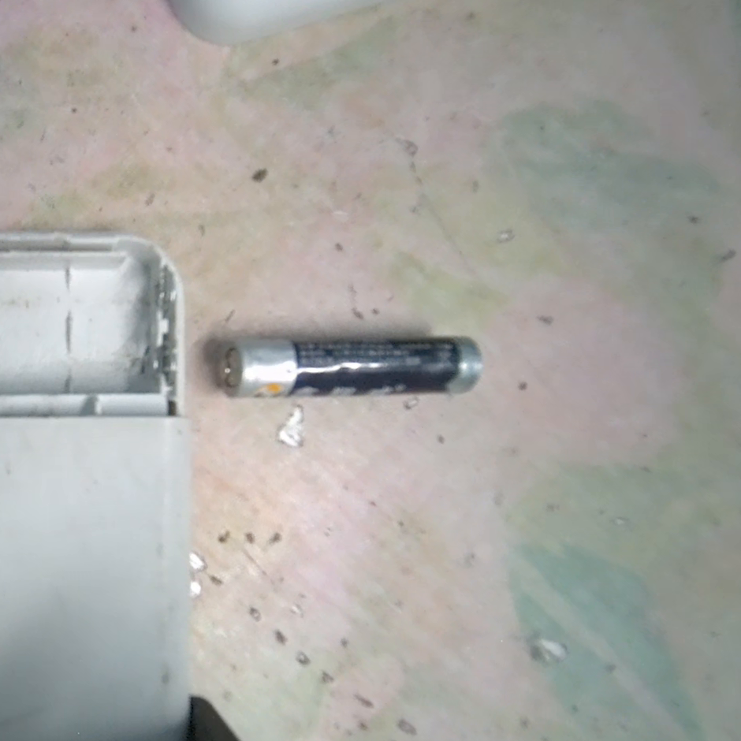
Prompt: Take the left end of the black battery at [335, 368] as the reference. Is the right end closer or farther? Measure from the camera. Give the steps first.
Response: Ends: right [482, 368]; left [217, 368]
Axis, left to right (right, down, forward): [0.83, 0.01, 0.55]
Result: Farther.

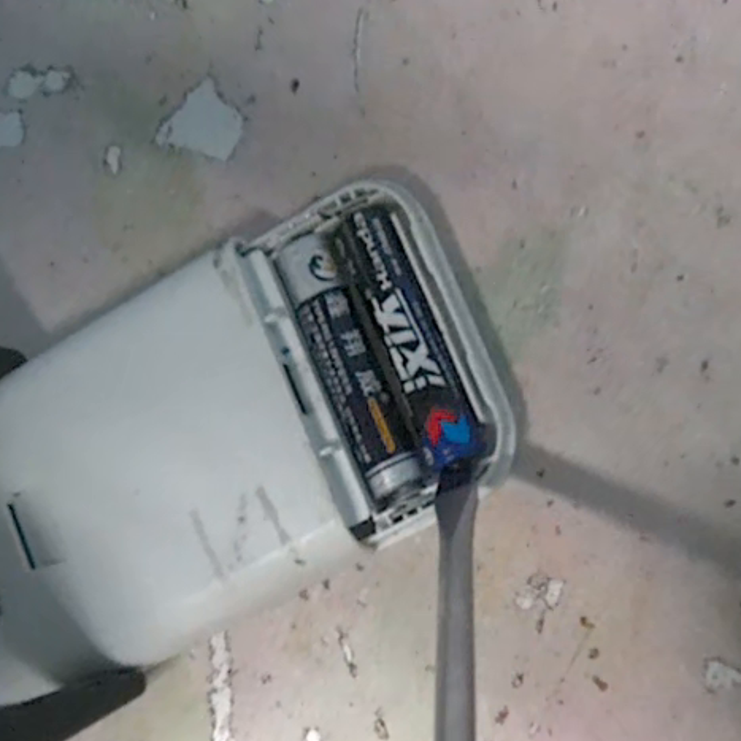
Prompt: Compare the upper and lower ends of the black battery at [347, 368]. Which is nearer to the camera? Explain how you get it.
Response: Ends: upper [294, 241]; lower [399, 492]
Axis, lower to upper (right, down, forward): [-0.39, -0.86, 0.32]
Result: Lower.

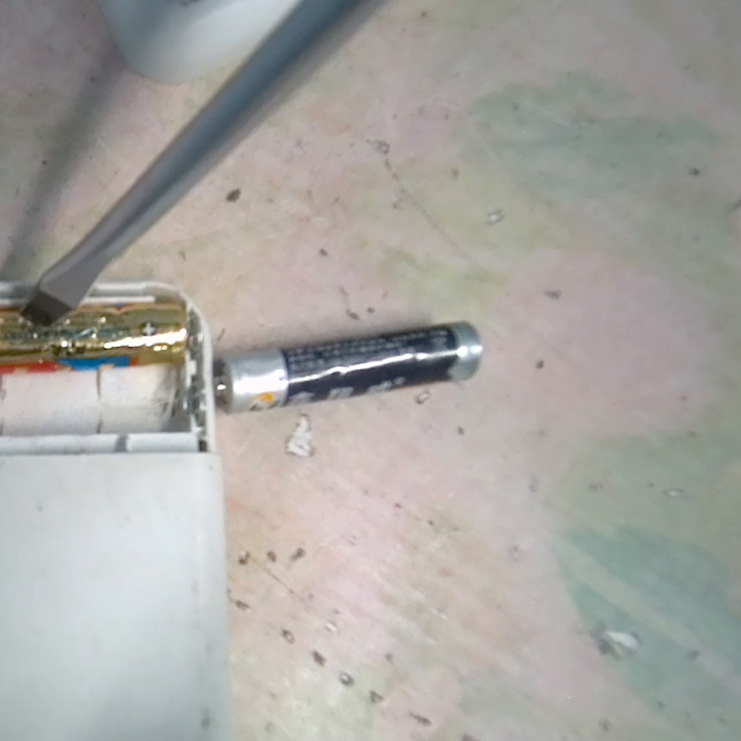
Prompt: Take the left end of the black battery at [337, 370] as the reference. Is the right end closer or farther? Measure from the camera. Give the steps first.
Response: Ends: right [482, 347]; left [217, 389]
Axis, left to right (right, down, forward): [0.88, -0.12, 0.47]
Result: Farther.

